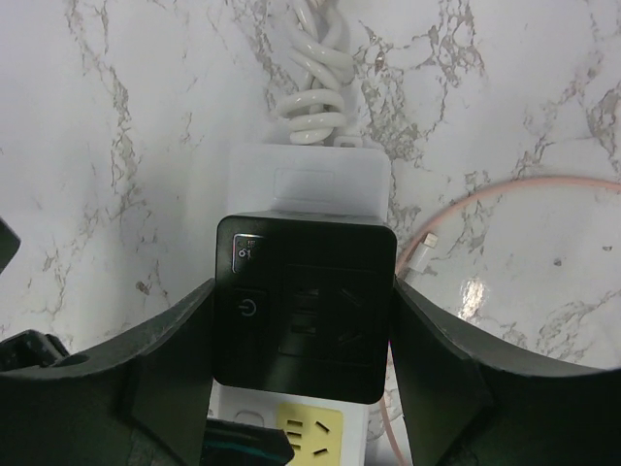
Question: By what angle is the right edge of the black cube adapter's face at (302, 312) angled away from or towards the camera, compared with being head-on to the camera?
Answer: 7 degrees towards

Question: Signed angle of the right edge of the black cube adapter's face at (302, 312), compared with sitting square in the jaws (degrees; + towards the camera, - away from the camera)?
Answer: 6

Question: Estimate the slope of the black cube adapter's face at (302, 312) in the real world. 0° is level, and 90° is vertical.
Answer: 6 degrees

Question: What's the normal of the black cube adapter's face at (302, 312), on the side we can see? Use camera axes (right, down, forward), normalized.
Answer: (-0.10, 0.06, -0.99)

